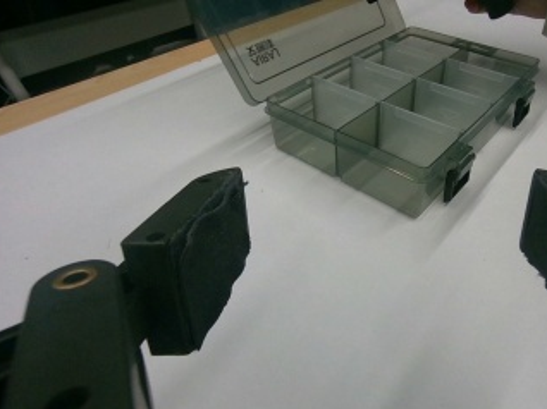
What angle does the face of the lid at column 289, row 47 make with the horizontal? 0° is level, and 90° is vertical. 51 degrees.
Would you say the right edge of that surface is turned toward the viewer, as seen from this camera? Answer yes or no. No.
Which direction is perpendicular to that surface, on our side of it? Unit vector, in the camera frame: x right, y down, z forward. (0.35, -0.06, -0.93)
